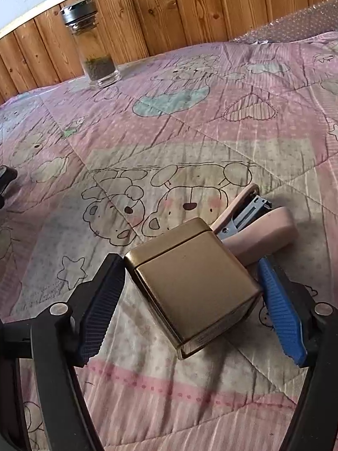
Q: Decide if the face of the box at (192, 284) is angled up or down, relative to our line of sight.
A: Up.
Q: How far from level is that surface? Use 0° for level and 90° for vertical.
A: 8 deg.
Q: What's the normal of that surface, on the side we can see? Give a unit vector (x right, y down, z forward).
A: (-0.13, -0.56, -0.82)
